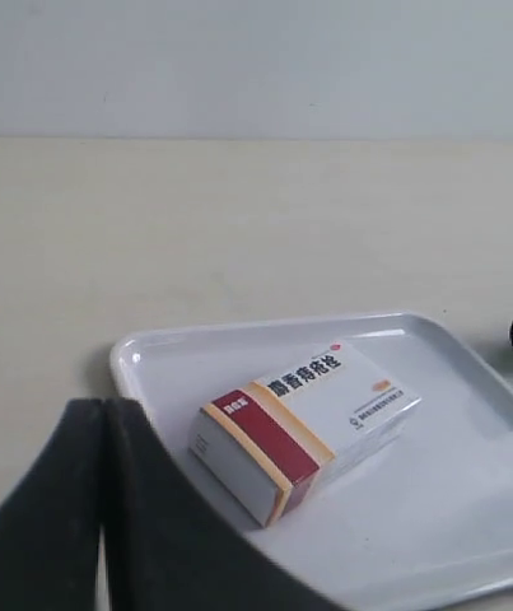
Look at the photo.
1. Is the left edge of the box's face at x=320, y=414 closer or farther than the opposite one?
closer
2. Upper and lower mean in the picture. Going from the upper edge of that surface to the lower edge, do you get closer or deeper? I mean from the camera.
closer
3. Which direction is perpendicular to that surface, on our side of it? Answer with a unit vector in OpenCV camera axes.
x=0.29, y=-0.79, z=-0.54
